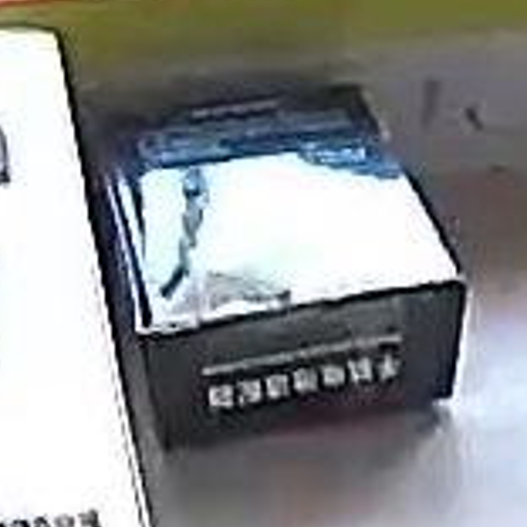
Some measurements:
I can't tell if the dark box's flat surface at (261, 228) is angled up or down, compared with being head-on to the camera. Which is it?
up
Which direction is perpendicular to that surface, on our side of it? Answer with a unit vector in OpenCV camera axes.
[-0.03, -0.84, -0.54]
